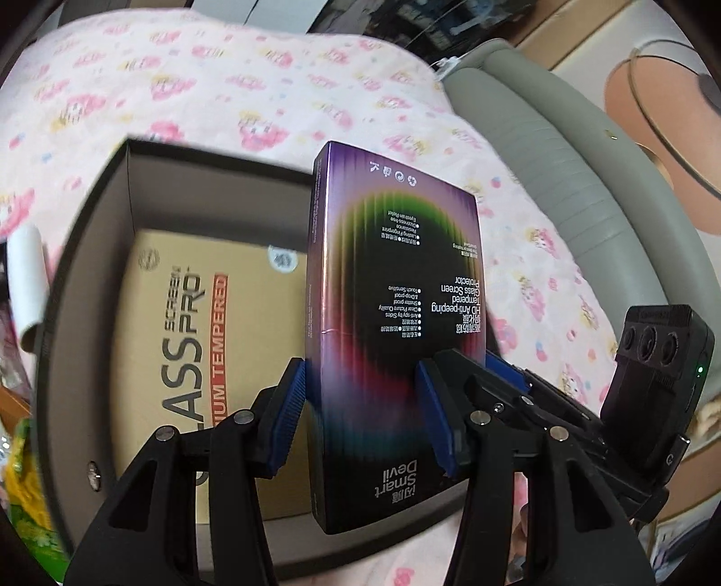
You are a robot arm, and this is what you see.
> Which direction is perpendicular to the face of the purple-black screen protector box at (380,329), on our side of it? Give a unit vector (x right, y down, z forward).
[0.45, -0.12, -0.88]
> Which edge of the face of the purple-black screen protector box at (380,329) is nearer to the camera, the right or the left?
Left.
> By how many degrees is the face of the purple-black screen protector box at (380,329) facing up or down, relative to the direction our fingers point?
23 deg up.
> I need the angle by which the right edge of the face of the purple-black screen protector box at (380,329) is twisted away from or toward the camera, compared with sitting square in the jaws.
26 deg away.
